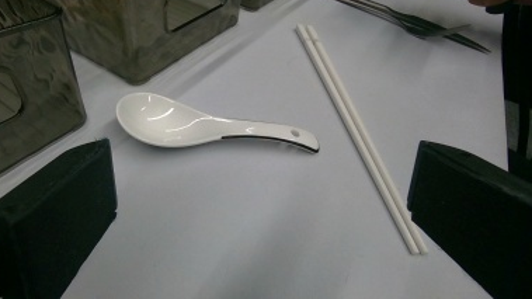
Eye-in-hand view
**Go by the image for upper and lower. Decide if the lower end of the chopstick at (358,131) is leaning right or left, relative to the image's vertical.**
right

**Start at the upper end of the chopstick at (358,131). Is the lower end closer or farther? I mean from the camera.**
closer

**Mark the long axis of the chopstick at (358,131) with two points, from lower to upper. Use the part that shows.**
(420,255) and (302,22)

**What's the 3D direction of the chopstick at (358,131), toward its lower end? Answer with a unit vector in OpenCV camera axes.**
x=0.17, y=0.78, z=-0.60

